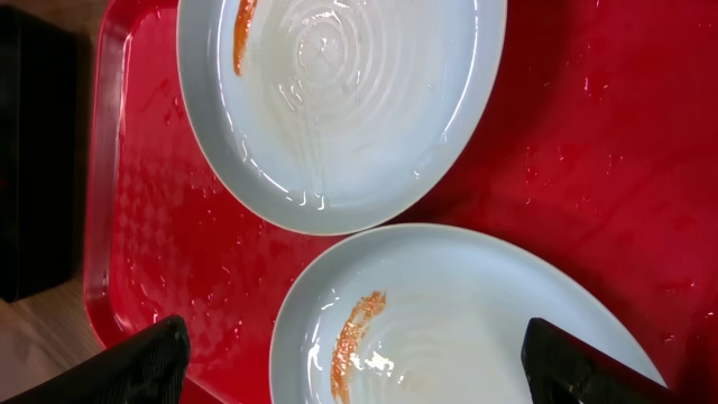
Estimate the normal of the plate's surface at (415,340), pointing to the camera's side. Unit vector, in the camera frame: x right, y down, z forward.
(-0.45, 0.10, -0.89)

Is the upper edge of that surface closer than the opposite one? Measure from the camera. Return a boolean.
true

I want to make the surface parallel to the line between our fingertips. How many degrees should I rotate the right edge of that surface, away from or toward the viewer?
turn it away from the viewer by 27 degrees

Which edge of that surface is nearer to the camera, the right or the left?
right

